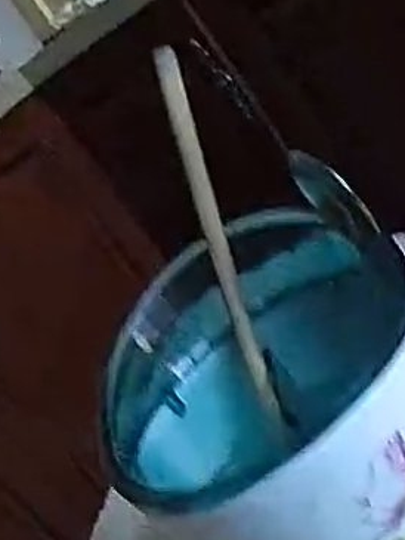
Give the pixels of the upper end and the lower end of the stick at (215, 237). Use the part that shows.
(161, 46) and (275, 429)
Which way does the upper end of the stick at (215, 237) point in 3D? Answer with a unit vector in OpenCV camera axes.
x=-0.30, y=-0.94, z=0.18
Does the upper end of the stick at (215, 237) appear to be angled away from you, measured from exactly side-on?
Yes
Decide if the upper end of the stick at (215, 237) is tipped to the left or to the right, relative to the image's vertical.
To the left
